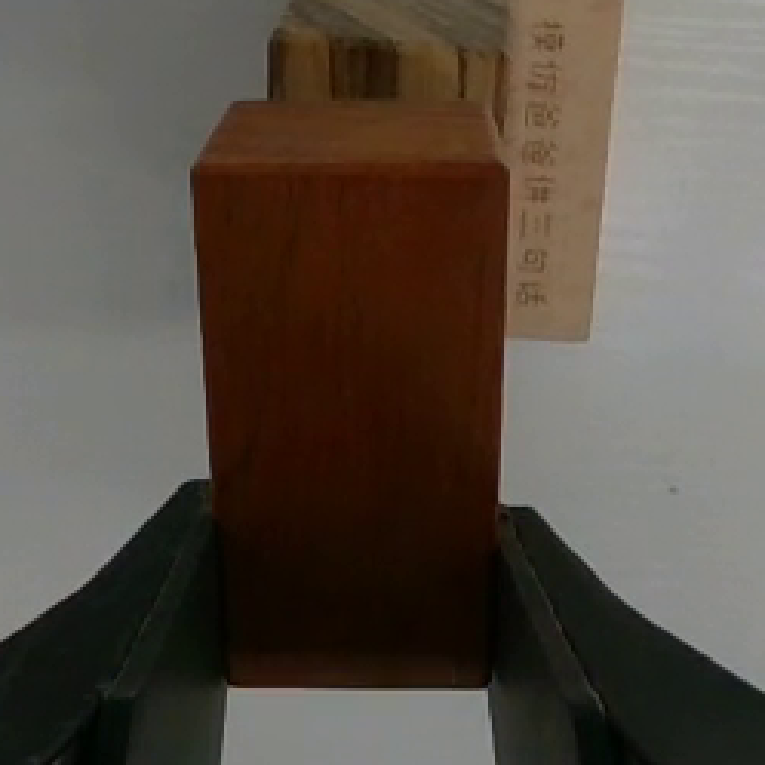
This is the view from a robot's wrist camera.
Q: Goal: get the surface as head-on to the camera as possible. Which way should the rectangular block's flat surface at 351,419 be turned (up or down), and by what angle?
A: turn it up by 27°
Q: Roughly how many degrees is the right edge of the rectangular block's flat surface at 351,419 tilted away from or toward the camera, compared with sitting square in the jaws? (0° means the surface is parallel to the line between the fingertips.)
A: toward the camera by 2°
